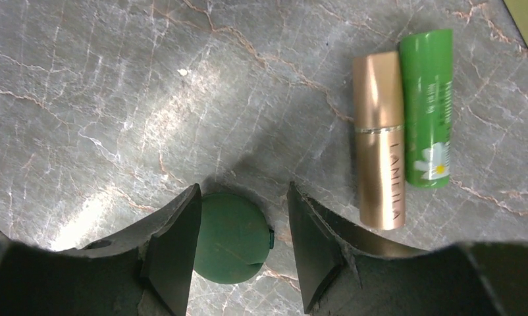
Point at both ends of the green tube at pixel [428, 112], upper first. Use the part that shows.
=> [430, 31] and [426, 187]
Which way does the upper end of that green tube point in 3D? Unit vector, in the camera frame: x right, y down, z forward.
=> x=-0.13, y=-0.96, z=-0.27
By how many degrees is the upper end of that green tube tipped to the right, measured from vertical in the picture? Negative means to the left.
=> 1
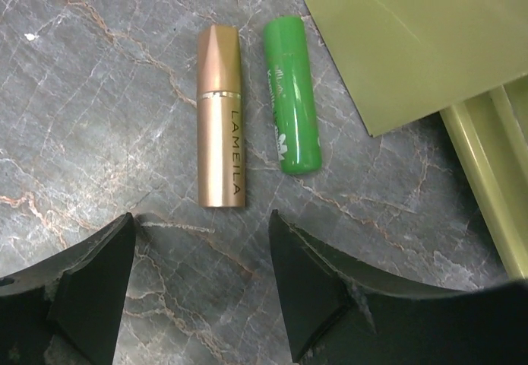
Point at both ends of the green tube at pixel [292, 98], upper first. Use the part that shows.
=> [282, 16] and [301, 174]
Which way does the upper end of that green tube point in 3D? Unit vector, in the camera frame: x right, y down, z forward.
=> x=-0.11, y=-0.99, z=0.06
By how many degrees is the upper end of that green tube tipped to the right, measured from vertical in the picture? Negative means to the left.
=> -7
